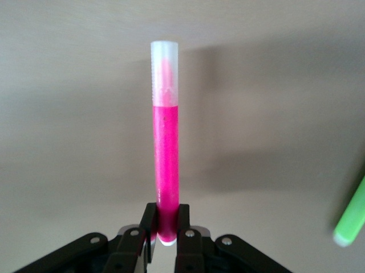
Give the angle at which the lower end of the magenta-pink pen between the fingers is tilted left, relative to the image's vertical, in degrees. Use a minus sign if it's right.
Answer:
-2
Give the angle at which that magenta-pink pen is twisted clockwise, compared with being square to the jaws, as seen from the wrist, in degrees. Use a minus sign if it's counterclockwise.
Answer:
0
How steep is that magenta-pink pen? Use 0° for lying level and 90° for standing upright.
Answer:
11°.
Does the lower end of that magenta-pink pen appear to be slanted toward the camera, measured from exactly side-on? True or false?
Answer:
False.
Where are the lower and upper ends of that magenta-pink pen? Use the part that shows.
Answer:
<169, 245> and <162, 41>
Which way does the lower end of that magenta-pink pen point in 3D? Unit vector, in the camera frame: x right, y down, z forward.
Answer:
[0.01, 0.98, 0.22]
